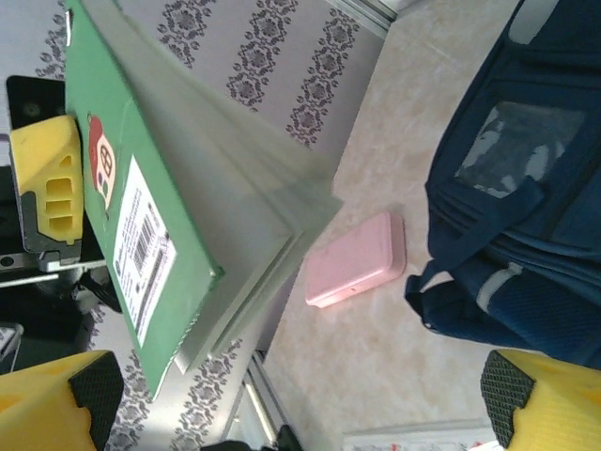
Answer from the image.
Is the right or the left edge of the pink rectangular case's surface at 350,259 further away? left
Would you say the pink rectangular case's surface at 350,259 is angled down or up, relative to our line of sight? up
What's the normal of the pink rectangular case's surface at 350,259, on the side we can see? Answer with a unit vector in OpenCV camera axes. (-0.86, -0.30, -0.42)
